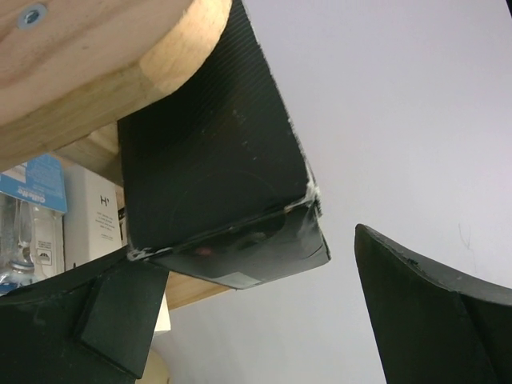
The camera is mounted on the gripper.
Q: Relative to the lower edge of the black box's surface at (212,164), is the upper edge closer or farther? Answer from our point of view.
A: farther
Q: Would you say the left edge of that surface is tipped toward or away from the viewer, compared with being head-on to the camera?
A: away
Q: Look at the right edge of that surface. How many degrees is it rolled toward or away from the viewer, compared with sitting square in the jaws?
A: 15 deg toward
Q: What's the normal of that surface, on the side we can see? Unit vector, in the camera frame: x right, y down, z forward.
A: [-0.29, -0.28, -0.92]
